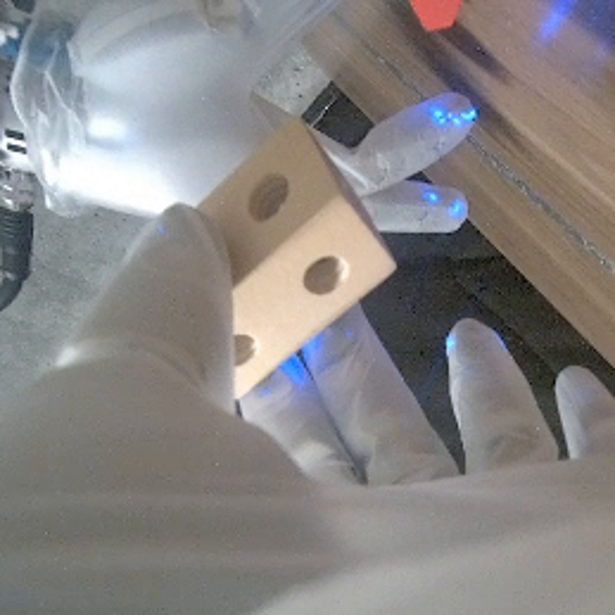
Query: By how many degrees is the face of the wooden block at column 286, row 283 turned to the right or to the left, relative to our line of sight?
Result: 6° right
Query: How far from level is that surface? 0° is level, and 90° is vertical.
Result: 81°
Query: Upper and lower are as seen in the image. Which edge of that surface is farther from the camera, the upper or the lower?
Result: lower
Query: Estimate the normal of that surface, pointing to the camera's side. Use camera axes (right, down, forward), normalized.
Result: [0.13, 0.53, -0.84]
